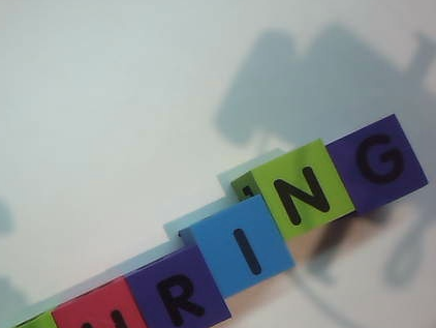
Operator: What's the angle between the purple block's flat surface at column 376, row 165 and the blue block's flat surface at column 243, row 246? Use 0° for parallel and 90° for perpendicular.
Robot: 1 deg
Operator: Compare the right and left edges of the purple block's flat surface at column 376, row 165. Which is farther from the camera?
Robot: right
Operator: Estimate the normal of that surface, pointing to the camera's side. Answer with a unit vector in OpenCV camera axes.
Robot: (0.22, -0.18, -0.96)
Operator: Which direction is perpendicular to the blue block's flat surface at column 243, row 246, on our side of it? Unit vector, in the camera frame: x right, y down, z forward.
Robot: (0.20, -0.18, -0.96)
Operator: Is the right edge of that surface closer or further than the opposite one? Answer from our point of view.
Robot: further
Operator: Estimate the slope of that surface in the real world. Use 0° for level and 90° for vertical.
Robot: 1 deg
